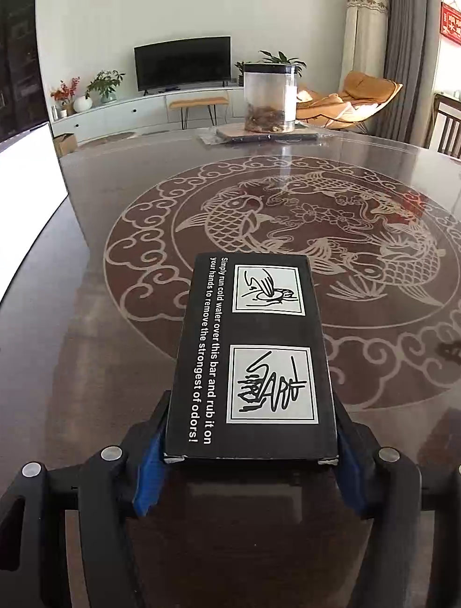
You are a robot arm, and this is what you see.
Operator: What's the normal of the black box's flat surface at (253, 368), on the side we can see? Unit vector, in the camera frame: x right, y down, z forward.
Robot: (-0.03, -0.67, -0.74)
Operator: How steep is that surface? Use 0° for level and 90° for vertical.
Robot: 0°
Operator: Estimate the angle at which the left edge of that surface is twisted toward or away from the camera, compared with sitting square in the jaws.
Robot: 0°
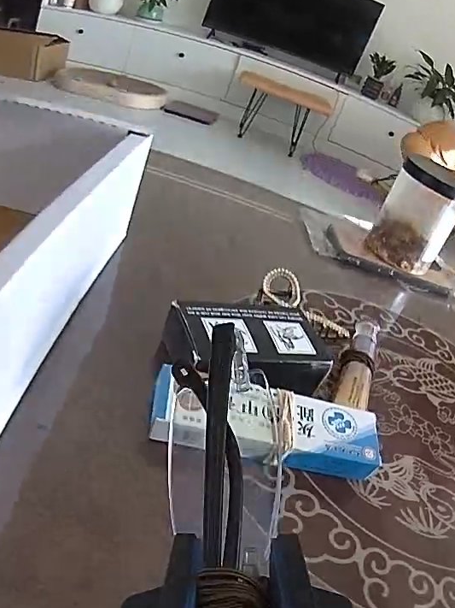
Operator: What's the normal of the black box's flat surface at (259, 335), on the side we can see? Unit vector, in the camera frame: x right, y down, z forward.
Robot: (0.34, -0.75, -0.57)
